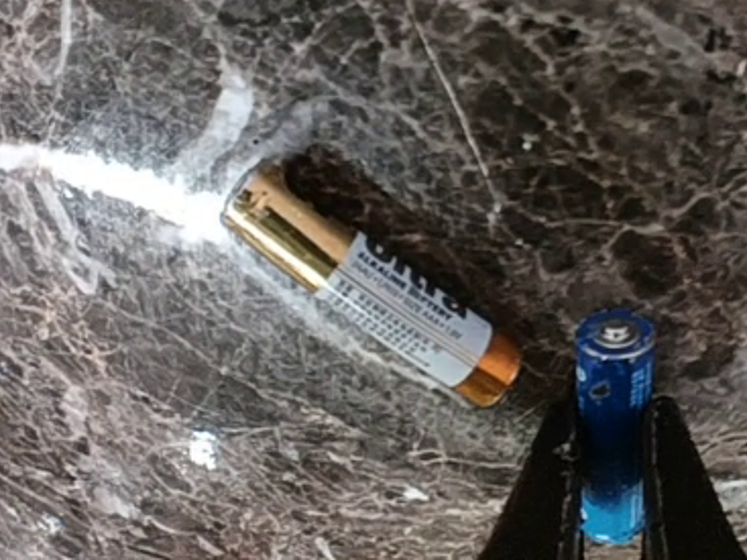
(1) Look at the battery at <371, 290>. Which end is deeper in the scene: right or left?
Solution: the right end
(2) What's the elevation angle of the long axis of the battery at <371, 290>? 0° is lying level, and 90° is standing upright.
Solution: 0 degrees
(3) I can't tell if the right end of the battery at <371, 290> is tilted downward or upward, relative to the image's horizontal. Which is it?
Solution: downward
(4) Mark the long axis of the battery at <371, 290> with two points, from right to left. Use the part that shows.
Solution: <514, 381> and <234, 189>
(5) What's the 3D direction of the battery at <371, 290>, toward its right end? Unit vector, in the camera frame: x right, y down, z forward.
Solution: x=0.82, y=0.56, z=0.14
